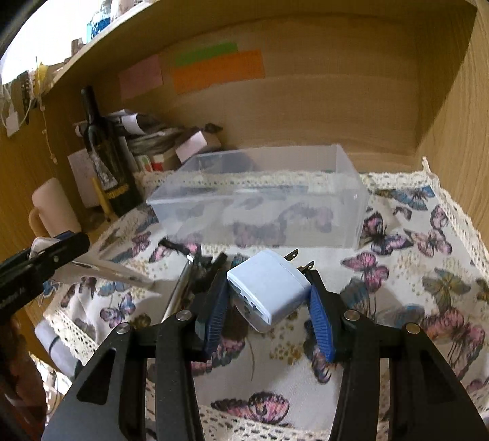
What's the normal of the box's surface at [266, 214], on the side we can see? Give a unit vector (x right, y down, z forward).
x=-0.21, y=0.64, z=-0.74

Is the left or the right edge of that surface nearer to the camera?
The right edge

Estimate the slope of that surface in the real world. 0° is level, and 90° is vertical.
87 deg

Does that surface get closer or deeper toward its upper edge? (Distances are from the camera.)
Closer

